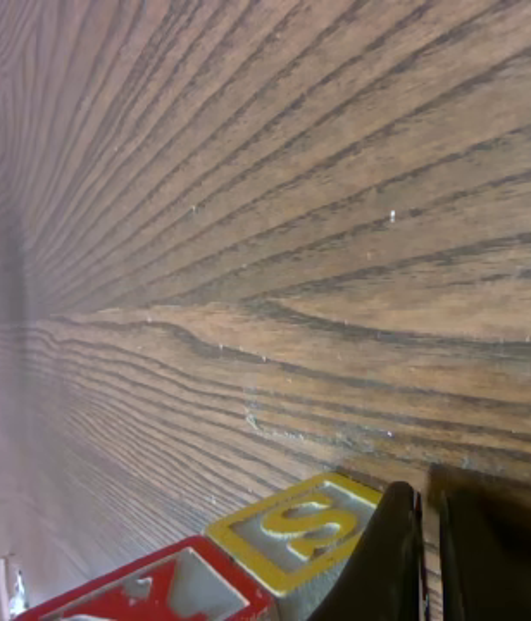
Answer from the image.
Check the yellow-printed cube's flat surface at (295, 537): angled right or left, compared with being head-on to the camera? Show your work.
Normal (right, down, forward): [-0.11, -0.99, -0.11]
Result: left
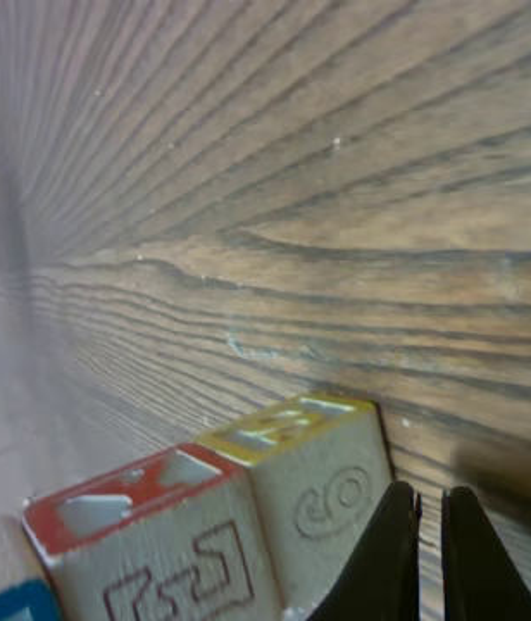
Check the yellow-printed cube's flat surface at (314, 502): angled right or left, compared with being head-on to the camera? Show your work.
Normal (right, down, forward): [0.48, -0.03, -0.88]
Result: right
